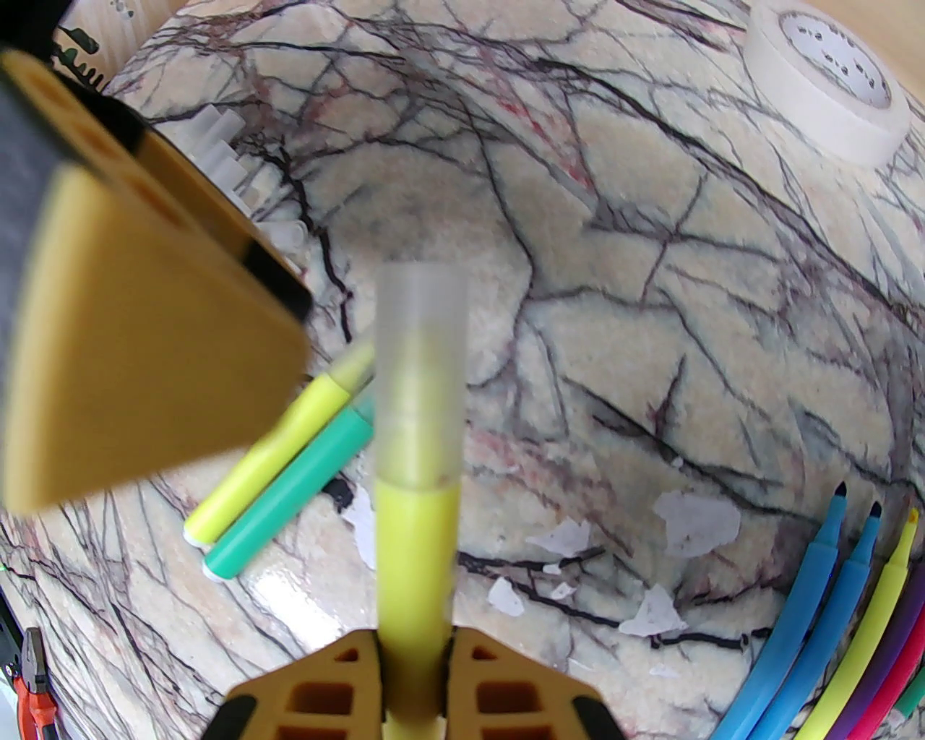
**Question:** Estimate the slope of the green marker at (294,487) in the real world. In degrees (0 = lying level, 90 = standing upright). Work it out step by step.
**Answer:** Ends: lower (209,577); upper (383,395)
Axis, upper to lower (right, down, forward): x=-0.69, y=0.72, z=-0.06
Up: x=-0.18, y=-0.24, z=-0.95
Result: 0 degrees

